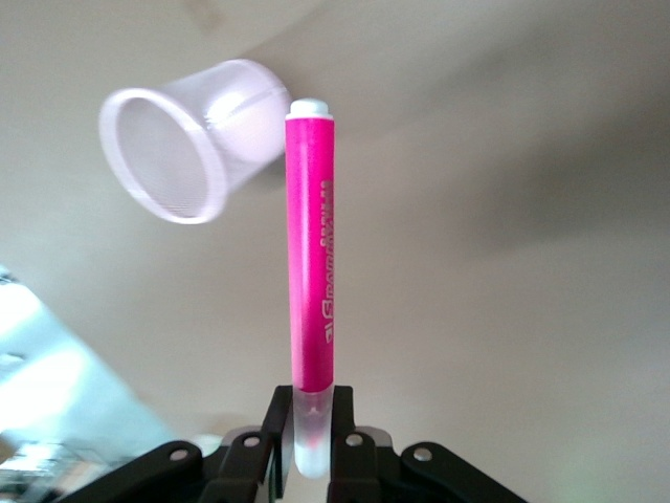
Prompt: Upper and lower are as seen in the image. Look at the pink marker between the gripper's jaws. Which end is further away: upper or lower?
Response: The lower end

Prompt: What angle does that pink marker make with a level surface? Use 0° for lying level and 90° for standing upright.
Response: 19°

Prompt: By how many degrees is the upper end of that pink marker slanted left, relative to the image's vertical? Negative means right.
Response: 1

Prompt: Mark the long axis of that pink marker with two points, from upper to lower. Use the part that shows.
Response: (308, 99) and (313, 477)

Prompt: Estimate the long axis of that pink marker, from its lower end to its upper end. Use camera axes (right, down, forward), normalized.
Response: [0.01, -0.96, -0.29]

